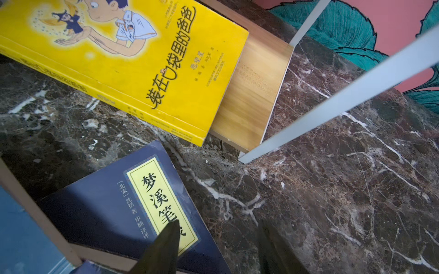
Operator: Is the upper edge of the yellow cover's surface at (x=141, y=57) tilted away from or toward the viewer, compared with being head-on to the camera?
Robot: Away.
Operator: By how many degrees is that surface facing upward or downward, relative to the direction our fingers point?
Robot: Up by 42°.
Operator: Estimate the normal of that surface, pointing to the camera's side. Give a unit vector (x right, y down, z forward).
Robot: (0.21, -0.29, -0.93)
